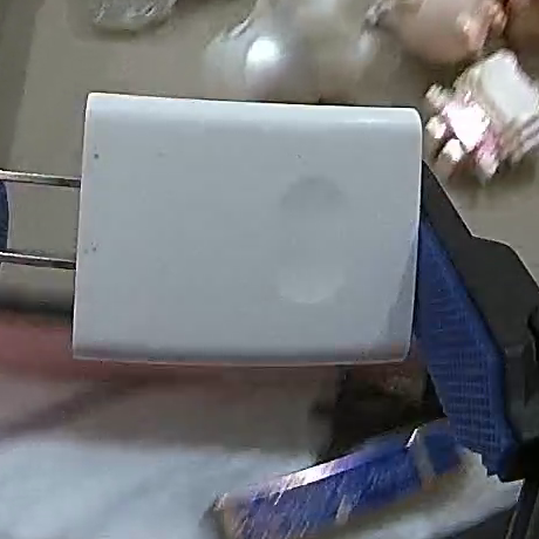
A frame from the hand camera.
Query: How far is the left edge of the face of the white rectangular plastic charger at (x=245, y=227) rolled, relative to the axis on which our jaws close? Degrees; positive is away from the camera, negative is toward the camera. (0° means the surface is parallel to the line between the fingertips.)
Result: -3
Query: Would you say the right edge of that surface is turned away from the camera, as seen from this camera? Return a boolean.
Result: true
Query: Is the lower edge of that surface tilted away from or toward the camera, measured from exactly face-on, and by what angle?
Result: 8 degrees away
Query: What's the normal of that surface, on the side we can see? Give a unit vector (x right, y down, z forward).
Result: [0.17, 0.19, -0.97]
